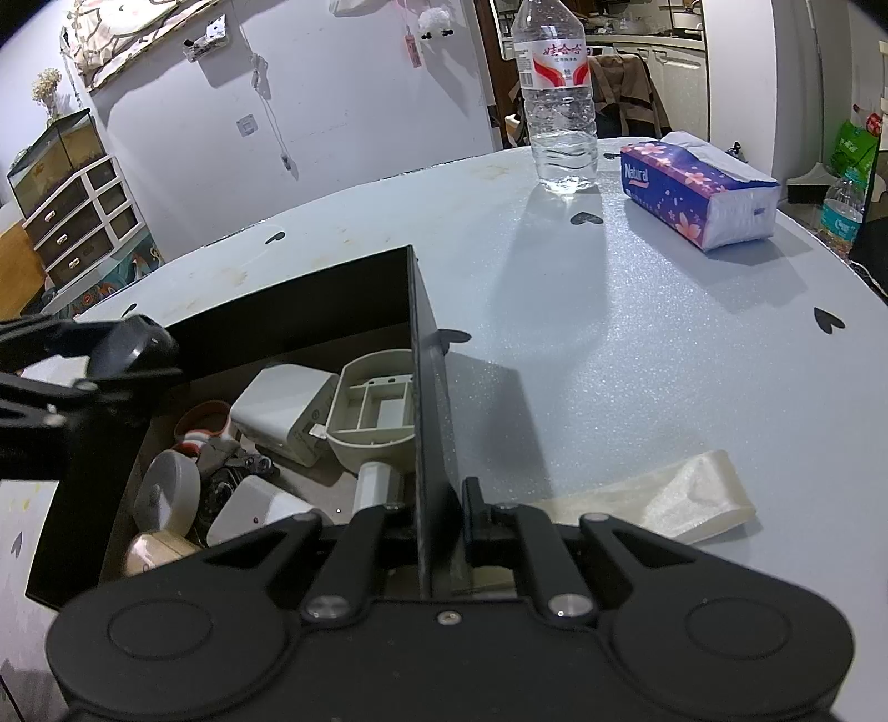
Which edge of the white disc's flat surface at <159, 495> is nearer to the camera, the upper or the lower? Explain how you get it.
Normal (right, down, forward): x=-0.36, y=-0.58, z=-0.73
Result: lower
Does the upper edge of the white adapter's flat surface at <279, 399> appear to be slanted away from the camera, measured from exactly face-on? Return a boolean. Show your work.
Normal (right, down, forward): x=-0.22, y=-0.70, z=-0.68
Result: true
